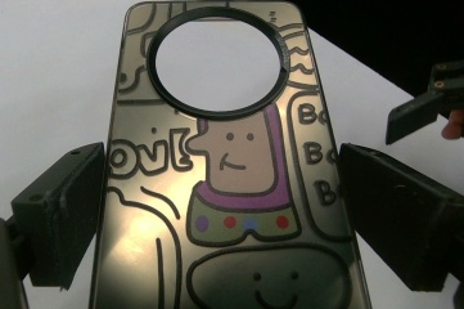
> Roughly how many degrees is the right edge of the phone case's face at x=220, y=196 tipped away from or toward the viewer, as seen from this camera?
5 deg away
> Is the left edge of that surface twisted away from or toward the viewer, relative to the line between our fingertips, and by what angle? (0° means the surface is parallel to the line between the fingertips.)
1 deg away
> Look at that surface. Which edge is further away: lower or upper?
Upper
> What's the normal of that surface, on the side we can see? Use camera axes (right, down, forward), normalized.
x=0.12, y=-0.41, z=-0.91
